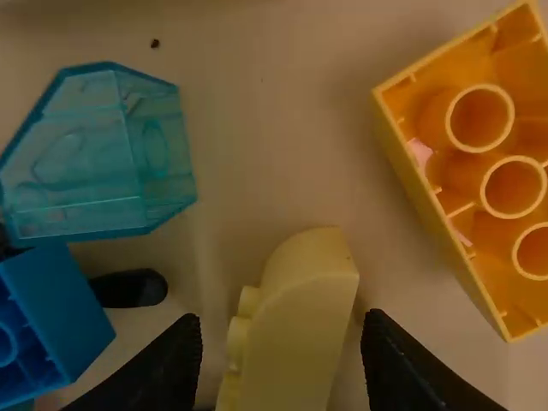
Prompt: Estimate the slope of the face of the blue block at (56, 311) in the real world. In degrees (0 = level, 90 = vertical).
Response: 89°

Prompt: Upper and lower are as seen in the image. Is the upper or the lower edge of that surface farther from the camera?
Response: the upper edge

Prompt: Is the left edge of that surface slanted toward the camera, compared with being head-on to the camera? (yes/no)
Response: yes

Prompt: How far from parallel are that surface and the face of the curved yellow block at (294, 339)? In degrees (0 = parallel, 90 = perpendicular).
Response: 89°

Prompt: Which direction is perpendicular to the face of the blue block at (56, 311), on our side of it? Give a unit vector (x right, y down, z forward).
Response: (0.96, -0.22, -0.15)

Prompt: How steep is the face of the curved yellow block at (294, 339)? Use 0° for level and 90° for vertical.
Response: 3°

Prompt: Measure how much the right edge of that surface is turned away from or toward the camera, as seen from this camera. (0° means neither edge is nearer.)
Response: toward the camera by 1°

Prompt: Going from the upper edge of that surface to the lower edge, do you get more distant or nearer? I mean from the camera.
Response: more distant

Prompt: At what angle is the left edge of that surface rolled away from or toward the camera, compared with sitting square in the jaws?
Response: away from the camera by 3°

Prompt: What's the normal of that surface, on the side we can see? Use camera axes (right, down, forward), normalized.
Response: (-0.07, 0.27, -0.96)

